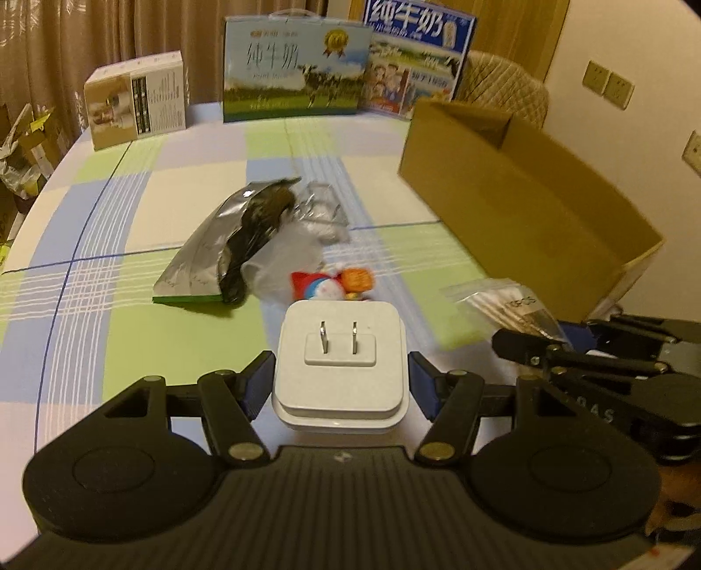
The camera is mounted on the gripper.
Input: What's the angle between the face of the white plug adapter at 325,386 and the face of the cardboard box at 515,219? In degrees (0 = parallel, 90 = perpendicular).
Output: 83 deg
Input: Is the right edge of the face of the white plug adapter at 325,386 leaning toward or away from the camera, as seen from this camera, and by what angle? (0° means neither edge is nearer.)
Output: Toward by 4 deg
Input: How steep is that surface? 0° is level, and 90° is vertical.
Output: 10 deg
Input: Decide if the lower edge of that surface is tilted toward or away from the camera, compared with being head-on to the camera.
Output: Toward
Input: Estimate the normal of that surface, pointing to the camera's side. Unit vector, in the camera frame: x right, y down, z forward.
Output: [-0.01, -0.65, -0.76]
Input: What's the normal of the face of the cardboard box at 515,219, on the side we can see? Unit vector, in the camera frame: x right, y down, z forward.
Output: [-0.91, 0.24, -0.35]
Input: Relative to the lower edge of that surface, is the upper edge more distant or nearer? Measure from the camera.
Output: Nearer
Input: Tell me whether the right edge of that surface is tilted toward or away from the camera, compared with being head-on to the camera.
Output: Toward
